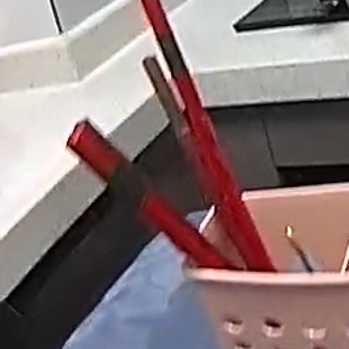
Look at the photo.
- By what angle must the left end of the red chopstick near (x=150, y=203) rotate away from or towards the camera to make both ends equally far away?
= turn it 33° away from the camera
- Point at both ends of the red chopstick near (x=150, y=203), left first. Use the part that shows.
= (x=73, y=127) and (x=228, y=276)
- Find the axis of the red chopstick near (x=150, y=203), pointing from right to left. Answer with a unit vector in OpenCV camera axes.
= [-0.60, -0.60, -0.54]
